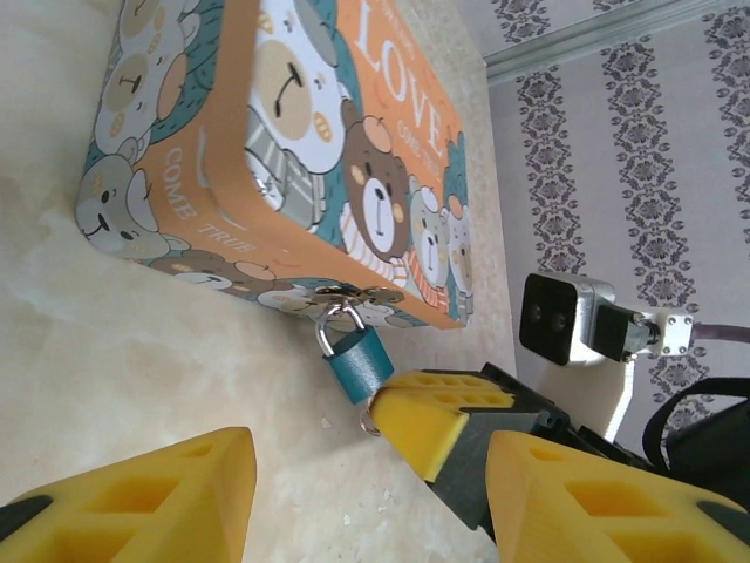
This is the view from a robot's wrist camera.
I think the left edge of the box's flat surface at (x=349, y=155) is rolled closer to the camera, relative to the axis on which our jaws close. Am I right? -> yes
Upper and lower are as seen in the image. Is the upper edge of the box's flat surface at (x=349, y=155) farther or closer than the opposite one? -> farther
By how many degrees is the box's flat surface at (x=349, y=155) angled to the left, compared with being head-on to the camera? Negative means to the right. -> -62
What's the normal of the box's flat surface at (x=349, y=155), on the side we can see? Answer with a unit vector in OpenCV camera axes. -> [0.88, -0.13, -0.46]
